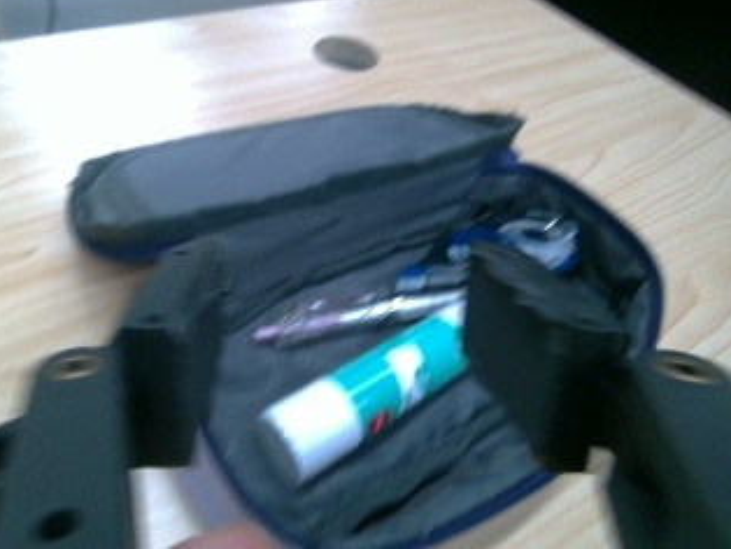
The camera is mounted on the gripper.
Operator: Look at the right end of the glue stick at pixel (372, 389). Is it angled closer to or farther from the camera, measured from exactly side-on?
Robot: Farther
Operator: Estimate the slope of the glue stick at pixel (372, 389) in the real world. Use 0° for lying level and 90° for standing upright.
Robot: 2 degrees
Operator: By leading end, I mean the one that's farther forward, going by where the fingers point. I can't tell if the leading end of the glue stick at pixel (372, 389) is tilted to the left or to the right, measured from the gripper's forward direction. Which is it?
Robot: Right
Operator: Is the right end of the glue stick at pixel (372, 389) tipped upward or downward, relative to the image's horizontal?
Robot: Up
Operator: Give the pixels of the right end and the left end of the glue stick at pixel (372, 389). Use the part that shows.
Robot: (474, 320) and (269, 458)
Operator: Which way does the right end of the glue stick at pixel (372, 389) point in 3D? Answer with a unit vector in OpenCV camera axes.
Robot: x=0.72, y=-0.38, z=0.58
